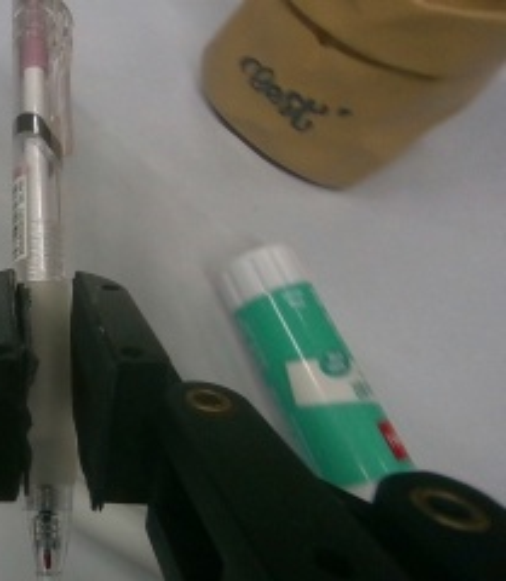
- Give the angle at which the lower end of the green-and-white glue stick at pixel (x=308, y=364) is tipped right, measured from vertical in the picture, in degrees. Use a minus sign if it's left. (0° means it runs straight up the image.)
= 27
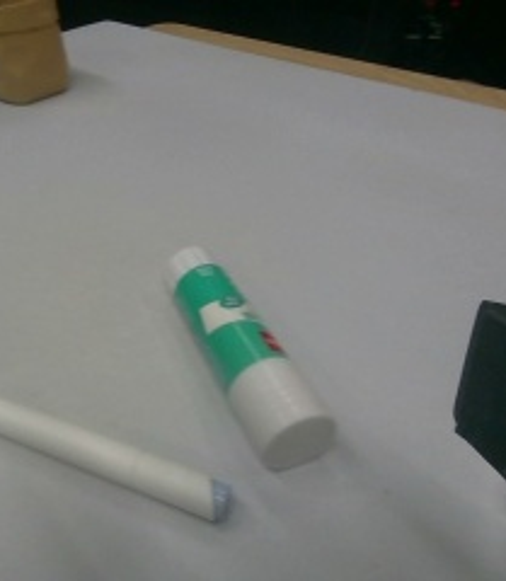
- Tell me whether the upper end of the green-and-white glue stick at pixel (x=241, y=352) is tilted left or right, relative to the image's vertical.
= Left
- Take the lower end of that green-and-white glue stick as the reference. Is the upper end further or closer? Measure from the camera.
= Further
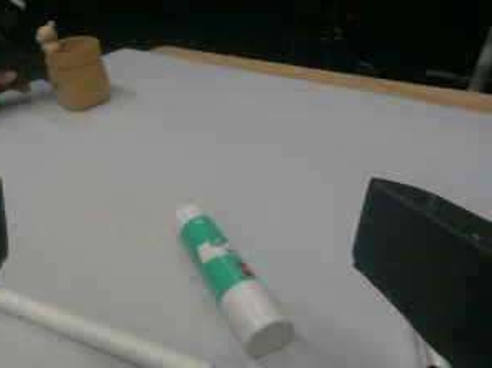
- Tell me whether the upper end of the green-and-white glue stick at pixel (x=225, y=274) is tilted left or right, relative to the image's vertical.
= Left
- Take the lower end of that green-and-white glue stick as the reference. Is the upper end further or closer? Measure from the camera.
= Further
